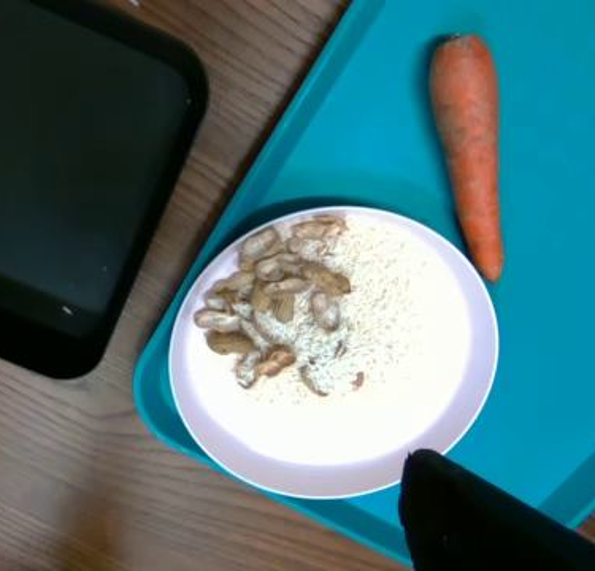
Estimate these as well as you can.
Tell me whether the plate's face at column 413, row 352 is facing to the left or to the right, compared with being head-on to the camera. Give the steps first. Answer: Normal (right, down, forward): (0.17, 0.34, -0.92)
Result: right
